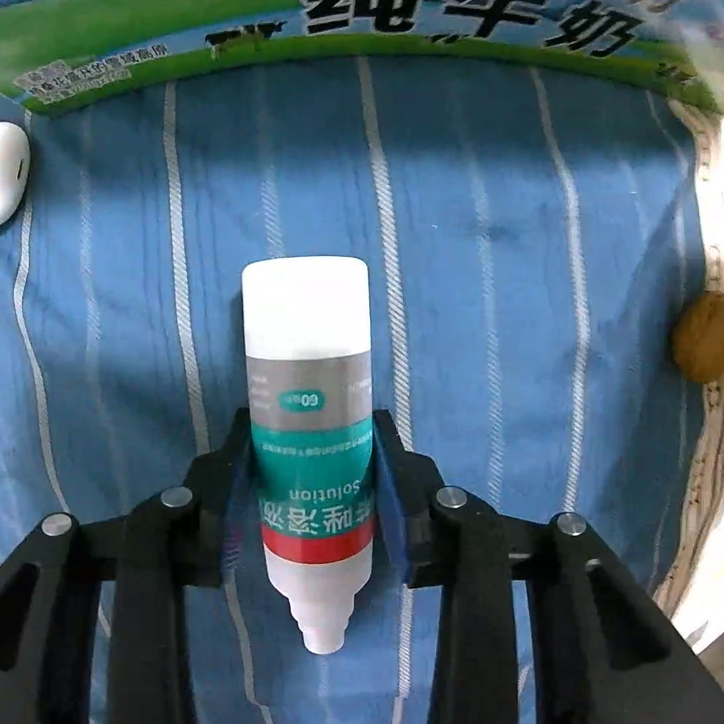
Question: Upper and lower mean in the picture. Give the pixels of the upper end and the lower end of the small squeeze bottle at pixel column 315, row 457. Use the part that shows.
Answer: column 305, row 256 and column 324, row 654

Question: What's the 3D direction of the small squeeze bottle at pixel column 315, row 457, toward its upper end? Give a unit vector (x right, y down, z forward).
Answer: x=-0.03, y=-0.98, z=-0.22

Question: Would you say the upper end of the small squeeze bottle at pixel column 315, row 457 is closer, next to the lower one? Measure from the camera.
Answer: Yes.

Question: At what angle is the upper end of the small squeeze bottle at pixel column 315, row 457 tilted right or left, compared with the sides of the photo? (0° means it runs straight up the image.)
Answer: Left by 3 degrees.

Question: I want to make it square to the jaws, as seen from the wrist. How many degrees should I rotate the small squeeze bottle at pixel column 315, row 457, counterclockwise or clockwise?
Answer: Turn it clockwise by 3 degrees.

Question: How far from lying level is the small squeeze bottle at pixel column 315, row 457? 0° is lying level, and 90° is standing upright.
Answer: 3 degrees.

